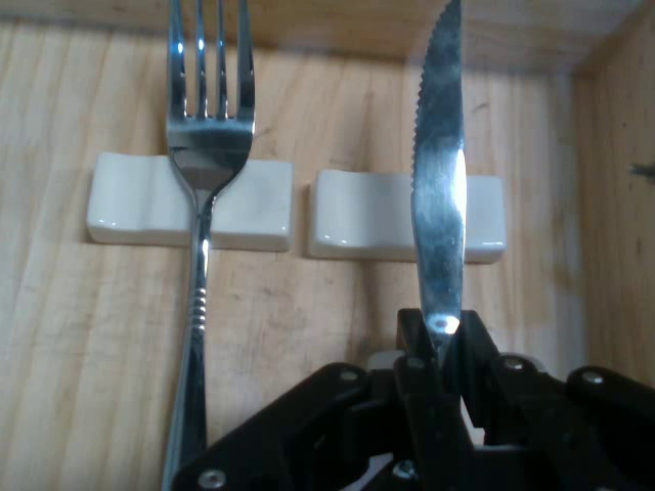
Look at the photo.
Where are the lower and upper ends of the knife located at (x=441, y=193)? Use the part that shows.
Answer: (x=440, y=375) and (x=443, y=1)
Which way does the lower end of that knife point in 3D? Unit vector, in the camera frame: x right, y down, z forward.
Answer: [-0.02, 1.00, -0.06]
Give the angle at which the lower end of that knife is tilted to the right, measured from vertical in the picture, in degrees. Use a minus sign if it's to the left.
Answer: 0
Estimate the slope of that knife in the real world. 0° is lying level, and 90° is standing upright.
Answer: 16 degrees
